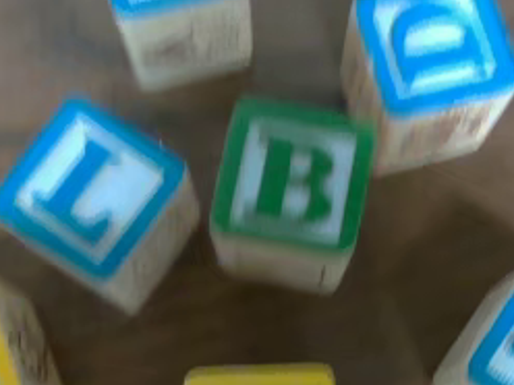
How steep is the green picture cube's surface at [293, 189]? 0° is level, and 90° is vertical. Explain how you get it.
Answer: Normal (right, down, forward): (-0.02, -0.36, -0.93)
Up: (-0.02, -0.36, -0.93)
Result: 0°
